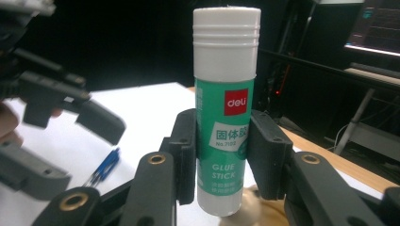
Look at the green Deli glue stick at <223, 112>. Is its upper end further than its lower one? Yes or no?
No
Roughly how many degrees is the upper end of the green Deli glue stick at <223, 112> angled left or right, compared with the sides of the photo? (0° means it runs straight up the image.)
Right by 1 deg
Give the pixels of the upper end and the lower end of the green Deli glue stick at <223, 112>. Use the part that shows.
<225, 7> and <221, 216>
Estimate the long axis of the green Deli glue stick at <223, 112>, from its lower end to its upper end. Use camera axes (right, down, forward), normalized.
x=-0.02, y=-0.96, z=-0.29
